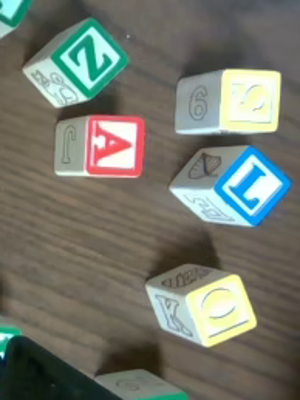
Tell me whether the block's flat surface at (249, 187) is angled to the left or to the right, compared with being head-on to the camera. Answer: Right
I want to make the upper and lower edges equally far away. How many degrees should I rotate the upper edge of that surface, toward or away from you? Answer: Turn it away from me by 1 degree
